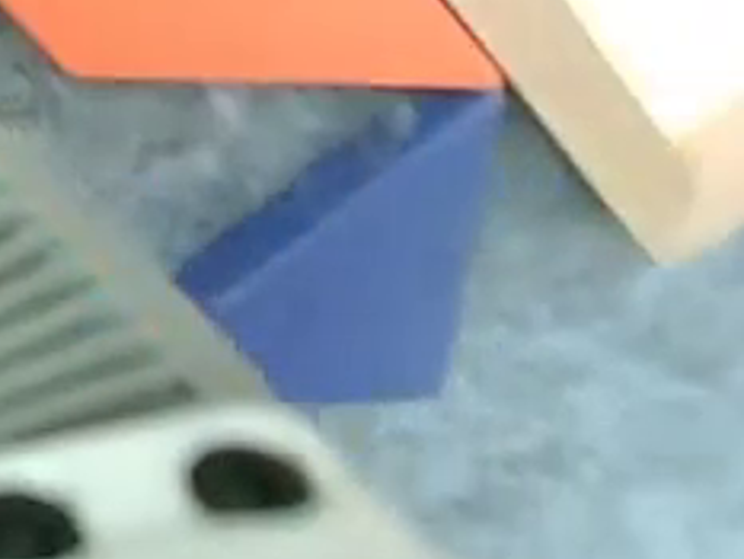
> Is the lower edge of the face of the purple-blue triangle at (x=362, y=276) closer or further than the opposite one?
further
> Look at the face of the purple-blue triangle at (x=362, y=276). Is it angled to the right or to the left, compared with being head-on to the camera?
right
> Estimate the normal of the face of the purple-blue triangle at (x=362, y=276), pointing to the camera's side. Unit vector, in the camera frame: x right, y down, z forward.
(0.35, 0.65, -0.68)
